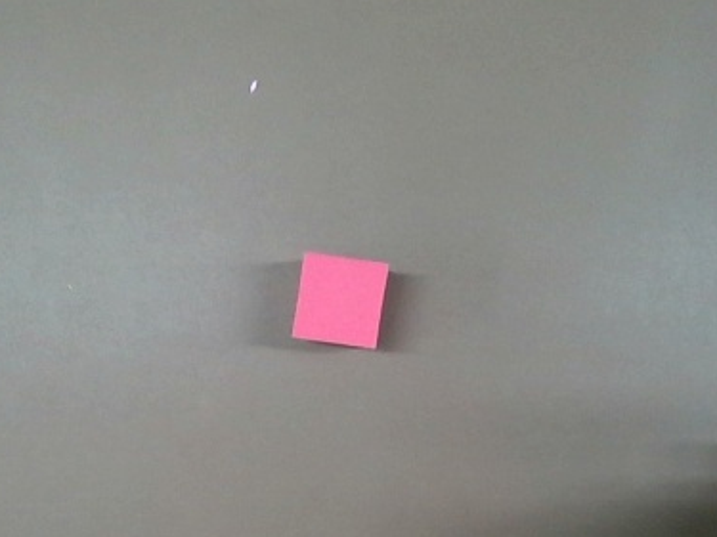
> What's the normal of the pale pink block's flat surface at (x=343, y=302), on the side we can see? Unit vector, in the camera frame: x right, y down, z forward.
[0.03, -0.09, -1.00]
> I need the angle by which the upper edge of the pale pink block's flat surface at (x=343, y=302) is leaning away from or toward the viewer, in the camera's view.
Away from the viewer by 3 deg.
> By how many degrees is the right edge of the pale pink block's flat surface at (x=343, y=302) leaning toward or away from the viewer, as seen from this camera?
Away from the viewer by 1 deg.
